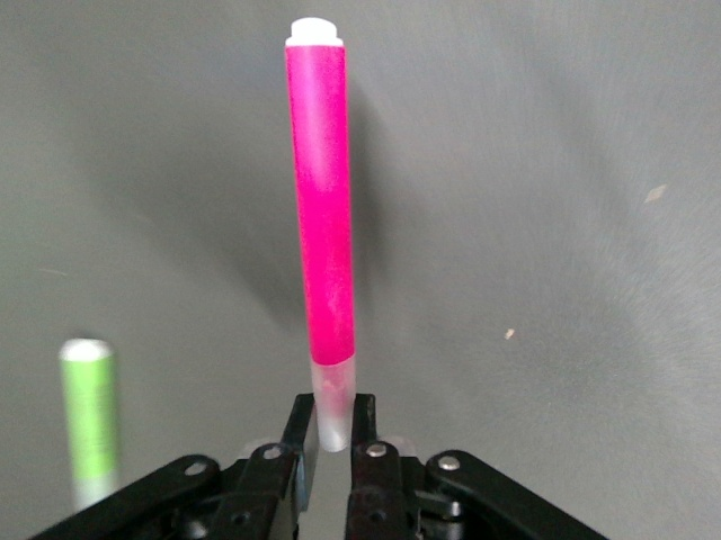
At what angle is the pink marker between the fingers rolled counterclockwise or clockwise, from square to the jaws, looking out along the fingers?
1 deg counterclockwise.

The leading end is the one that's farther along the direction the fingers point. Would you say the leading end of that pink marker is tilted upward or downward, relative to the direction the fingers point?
Downward.

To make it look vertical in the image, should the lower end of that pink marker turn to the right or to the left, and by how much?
Turn it 4 deg to the left.

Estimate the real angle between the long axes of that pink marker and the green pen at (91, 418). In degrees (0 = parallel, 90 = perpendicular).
16 deg.

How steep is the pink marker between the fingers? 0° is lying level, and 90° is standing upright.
1 deg.

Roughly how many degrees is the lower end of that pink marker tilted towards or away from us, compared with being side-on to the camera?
24 deg away from us.

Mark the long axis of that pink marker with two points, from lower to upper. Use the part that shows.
(339, 451) and (310, 18)

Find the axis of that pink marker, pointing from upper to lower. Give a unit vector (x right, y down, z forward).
[0.03, 0.92, 0.39]

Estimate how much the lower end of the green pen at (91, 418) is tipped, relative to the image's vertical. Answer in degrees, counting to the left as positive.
-3

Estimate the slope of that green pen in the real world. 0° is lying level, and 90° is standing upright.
1 deg.

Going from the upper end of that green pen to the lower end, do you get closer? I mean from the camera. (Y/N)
N

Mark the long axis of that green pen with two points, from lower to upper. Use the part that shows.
(96, 504) and (86, 337)

